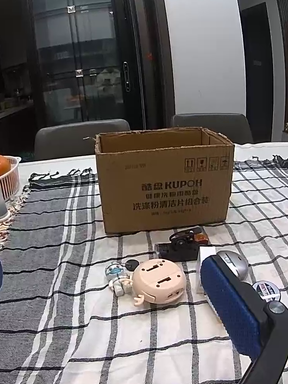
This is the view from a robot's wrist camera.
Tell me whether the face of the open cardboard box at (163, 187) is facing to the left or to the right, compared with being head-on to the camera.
Right.
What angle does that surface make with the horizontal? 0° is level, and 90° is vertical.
90 degrees.
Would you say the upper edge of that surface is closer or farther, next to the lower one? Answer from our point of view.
Closer.
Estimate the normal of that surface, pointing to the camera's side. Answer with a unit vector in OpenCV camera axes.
[0.13, 0.46, -0.88]
